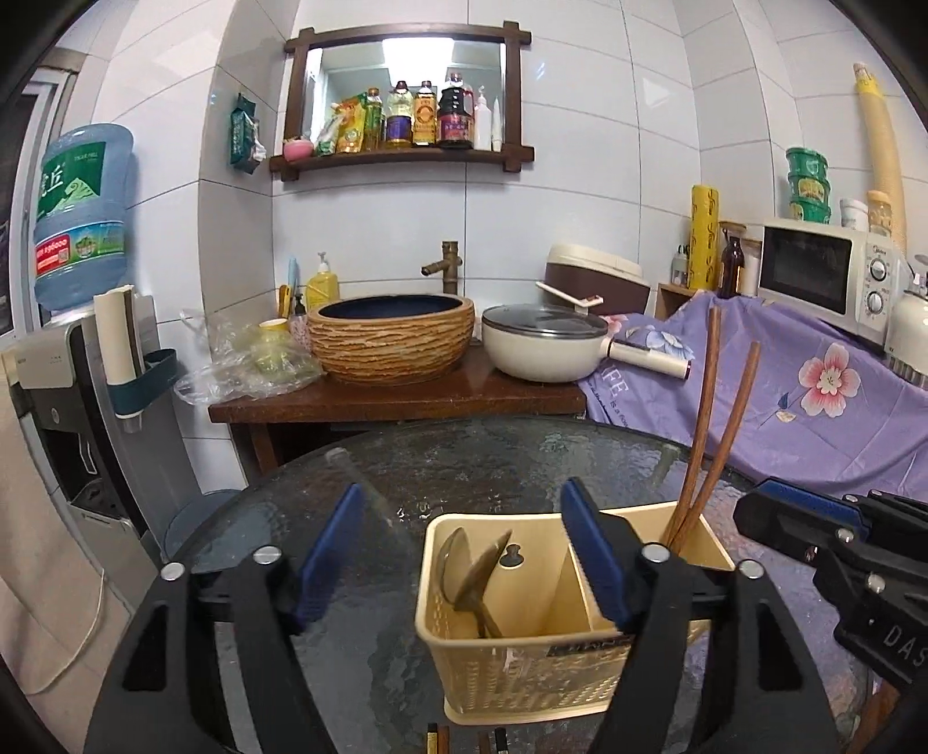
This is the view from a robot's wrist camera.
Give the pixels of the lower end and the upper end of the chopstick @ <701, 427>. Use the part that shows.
<670, 545> and <715, 306>
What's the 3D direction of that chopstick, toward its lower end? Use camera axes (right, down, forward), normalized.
[-0.21, 0.98, -0.06]
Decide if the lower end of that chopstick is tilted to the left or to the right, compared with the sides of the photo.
left
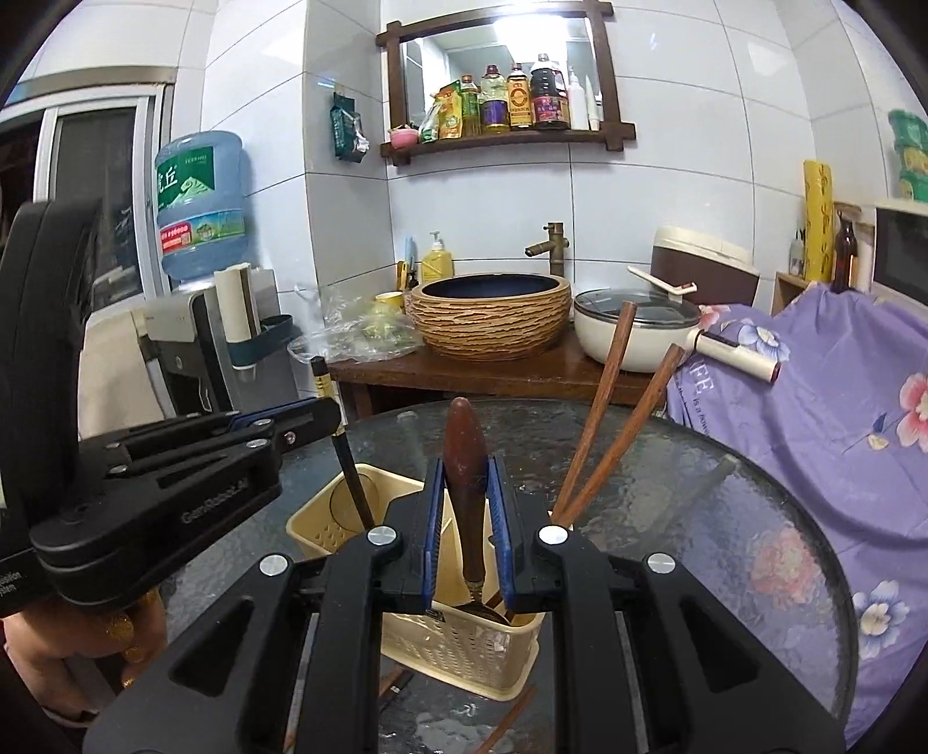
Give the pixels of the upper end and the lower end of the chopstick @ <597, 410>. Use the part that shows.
<630, 301> and <555, 516>
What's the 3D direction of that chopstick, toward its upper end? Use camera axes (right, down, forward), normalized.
[0.27, -0.95, -0.17]
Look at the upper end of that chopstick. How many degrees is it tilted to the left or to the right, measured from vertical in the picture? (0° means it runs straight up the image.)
right by 19°
